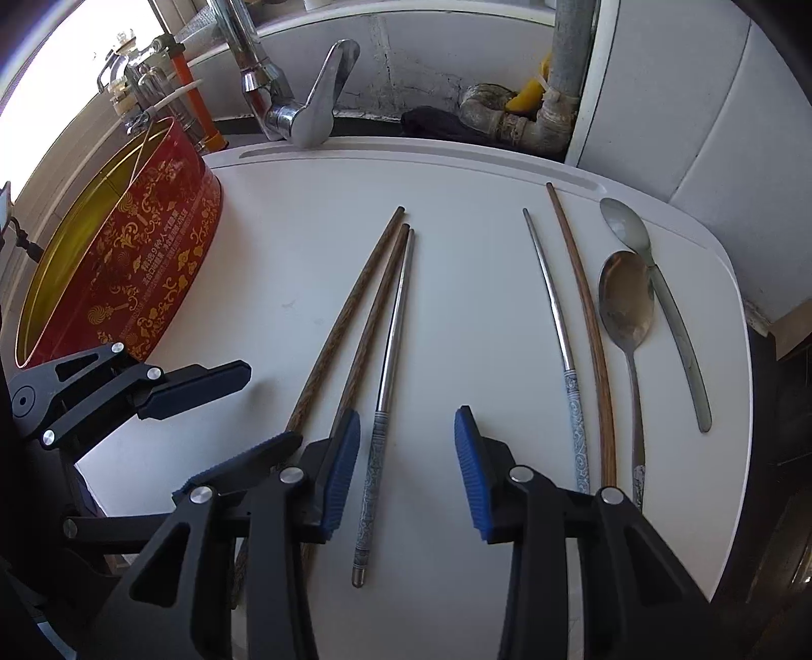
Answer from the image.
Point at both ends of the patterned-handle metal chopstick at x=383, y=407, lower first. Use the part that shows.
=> x=358, y=587 and x=412, y=225
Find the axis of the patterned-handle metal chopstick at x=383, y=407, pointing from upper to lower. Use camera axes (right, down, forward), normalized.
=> x=-0.13, y=0.91, z=-0.38
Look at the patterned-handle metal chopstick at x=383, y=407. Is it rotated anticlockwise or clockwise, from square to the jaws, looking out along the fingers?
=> clockwise
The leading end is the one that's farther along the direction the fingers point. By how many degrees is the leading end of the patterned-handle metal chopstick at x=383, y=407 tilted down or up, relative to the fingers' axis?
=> up by 54 degrees
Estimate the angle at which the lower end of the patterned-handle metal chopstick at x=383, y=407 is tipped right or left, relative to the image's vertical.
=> left by 8 degrees
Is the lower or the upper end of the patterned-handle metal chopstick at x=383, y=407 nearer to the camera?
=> lower
